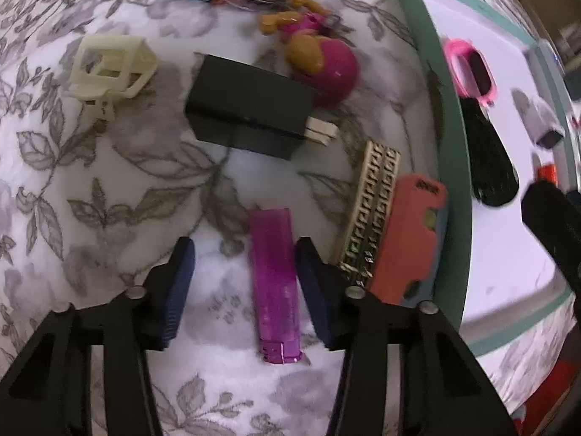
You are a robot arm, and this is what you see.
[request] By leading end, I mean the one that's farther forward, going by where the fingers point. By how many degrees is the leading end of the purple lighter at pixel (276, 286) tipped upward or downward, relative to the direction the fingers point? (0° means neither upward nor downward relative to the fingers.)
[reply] 65° up
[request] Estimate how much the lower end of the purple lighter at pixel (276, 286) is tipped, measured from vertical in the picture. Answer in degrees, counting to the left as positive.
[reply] -4
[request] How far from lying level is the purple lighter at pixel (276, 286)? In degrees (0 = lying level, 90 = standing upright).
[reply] 2°
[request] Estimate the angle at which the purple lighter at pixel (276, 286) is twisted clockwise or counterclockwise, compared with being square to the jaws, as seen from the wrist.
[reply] 6° CCW
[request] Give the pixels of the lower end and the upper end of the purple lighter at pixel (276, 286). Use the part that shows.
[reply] (280, 363) and (269, 208)
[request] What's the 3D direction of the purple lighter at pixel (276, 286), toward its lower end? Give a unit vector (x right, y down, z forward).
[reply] x=0.10, y=1.00, z=0.00
